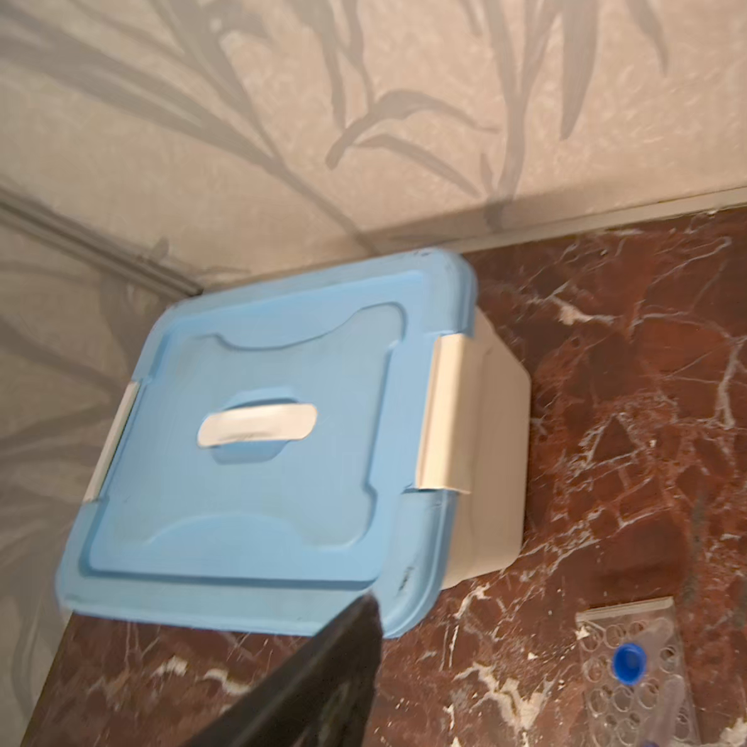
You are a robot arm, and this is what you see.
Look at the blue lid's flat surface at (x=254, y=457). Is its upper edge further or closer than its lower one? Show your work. Normal (right, down, forward): [-0.67, -0.34, -0.66]
Result: Further.
